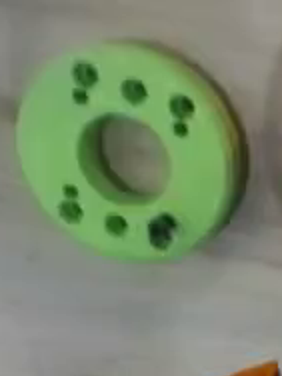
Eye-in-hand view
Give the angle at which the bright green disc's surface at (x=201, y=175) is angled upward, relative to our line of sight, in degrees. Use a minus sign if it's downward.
-13
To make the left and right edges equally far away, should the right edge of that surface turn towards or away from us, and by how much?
turn it away from us by 17 deg
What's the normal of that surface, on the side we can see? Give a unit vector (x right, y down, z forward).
[-0.36, 0.23, -0.90]
